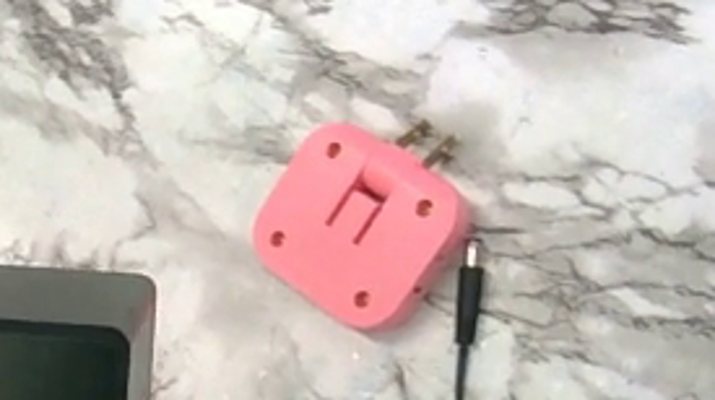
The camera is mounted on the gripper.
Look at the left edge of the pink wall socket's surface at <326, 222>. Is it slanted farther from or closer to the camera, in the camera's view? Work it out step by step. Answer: Normal (right, down, forward): x=-0.37, y=-0.19, z=-0.91
Result: Farther.
